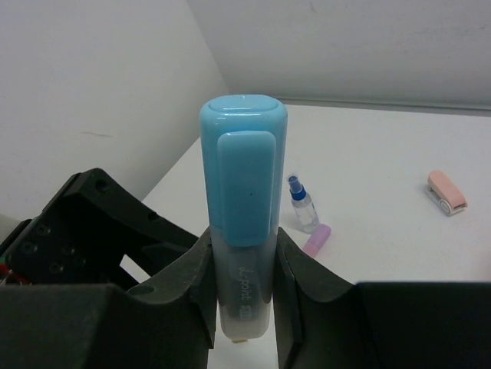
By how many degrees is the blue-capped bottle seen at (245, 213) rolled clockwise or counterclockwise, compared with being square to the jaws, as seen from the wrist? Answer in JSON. {"direction": "CW", "degrees": 1}
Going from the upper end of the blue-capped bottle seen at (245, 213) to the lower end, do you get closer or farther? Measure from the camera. farther
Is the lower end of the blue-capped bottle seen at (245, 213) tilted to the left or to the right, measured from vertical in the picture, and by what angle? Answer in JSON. {"direction": "none", "degrees": 0}
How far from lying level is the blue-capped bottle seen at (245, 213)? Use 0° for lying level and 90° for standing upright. 67 degrees
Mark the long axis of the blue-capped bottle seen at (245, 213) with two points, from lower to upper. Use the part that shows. (245, 339) and (245, 95)
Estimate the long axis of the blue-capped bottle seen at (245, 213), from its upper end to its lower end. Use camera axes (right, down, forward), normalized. [0.00, 0.78, 0.62]
